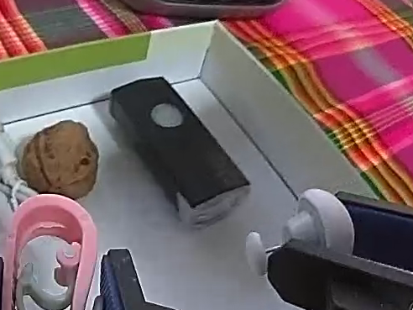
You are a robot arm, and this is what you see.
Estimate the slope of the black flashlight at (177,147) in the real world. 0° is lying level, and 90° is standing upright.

1 degree.

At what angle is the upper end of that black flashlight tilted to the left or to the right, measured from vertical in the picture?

36 degrees left.

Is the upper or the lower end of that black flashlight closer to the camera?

Lower.

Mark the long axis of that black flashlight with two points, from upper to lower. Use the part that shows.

(127,79) and (225,216)

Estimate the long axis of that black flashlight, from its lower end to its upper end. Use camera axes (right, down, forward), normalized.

(-0.54, -0.72, 0.44)

